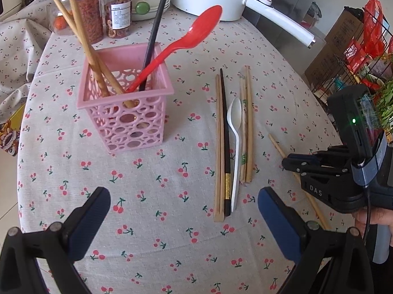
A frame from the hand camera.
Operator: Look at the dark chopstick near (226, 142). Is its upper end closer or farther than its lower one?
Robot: Farther
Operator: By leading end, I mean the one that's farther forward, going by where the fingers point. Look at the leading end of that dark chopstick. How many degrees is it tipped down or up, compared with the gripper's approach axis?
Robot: Up by 46°
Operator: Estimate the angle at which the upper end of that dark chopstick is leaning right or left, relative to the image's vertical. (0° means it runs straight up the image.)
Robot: Left by 2°
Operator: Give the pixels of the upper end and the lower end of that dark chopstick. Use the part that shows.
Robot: (220, 68) and (227, 216)
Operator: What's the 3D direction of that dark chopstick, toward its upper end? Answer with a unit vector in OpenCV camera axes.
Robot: (0.04, -0.89, 0.45)
